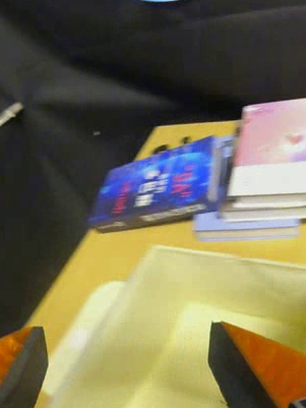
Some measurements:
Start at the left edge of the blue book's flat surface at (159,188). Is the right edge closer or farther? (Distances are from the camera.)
Closer

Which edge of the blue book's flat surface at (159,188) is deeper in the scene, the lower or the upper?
Upper

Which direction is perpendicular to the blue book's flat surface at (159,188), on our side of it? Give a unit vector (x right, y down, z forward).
(-0.56, -0.58, -0.59)

